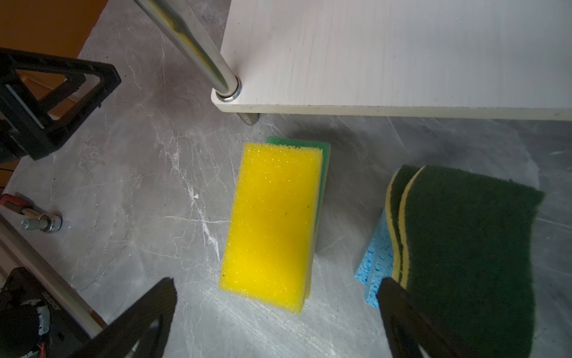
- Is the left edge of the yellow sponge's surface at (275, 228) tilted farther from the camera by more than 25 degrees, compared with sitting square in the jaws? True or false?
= False.
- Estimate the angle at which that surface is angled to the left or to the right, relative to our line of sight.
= 15 degrees left.
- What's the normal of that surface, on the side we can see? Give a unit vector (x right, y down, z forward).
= (-0.21, -0.19, -0.96)
